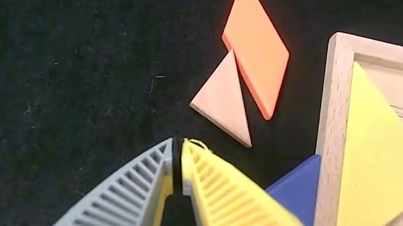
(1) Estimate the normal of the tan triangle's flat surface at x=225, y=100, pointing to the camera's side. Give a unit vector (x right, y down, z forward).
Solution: [0.16, -0.17, -0.97]
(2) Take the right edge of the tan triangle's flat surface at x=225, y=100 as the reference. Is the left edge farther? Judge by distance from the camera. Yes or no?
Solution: No.
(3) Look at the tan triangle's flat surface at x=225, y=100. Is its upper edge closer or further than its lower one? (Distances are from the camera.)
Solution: Further.
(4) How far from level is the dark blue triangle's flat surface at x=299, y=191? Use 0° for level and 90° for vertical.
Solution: 5 deg.
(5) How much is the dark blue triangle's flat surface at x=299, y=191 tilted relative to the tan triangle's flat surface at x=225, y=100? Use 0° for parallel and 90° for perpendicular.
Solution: 7 deg.
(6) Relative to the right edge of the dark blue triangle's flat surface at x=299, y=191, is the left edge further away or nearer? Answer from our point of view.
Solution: Nearer.
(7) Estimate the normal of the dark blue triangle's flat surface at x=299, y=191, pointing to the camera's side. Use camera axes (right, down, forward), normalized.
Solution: [0.12, -0.28, -0.95]
